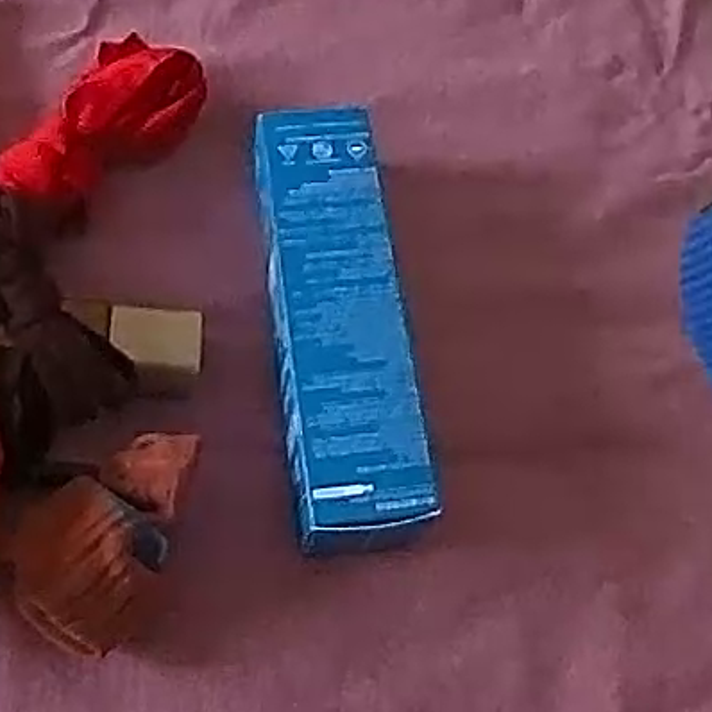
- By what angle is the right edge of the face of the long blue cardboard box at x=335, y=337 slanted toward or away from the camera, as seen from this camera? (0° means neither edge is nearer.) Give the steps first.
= Normal (right, down, forward): x=0.11, y=-0.37, z=-0.92
Result: Away by 6 deg.
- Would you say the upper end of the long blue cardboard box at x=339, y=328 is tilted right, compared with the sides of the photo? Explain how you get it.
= Ends: upper x=303, y=107; lower x=373, y=548
Result: No.
